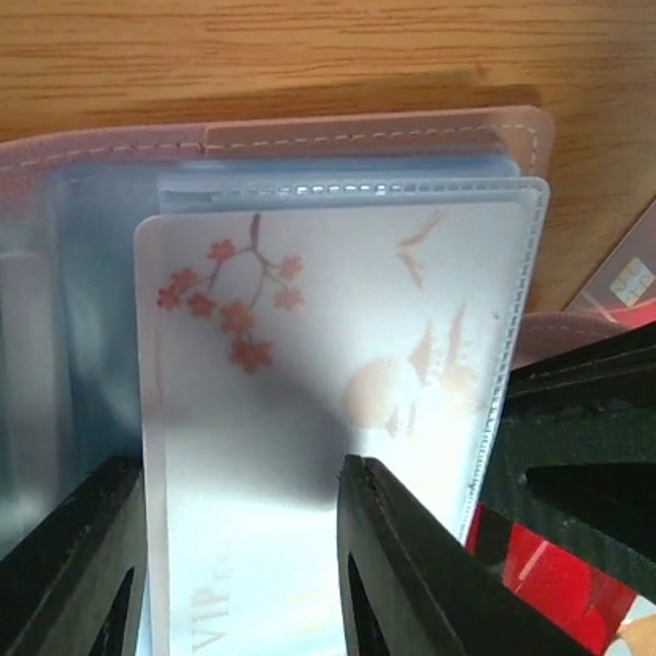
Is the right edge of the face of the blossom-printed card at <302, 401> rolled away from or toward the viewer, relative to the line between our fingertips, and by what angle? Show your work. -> Normal (right, down, forward): (0.35, 0.49, -0.79)
Line between the fingertips: (0.99, 0.00, 0.13)
Result: Away from the viewer by 15 degrees
